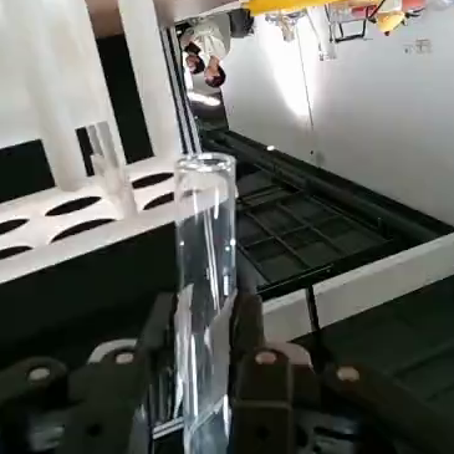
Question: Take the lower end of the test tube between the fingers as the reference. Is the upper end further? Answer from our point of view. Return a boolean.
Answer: false

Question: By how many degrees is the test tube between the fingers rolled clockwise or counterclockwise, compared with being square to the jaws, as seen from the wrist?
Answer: 2° CW

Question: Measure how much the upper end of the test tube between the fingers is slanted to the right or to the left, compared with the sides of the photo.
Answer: 1° right

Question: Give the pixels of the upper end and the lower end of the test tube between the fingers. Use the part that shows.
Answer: column 208, row 153 and column 201, row 453

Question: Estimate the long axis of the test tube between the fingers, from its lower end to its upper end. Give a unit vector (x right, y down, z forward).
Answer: x=0.03, y=-0.97, z=-0.24

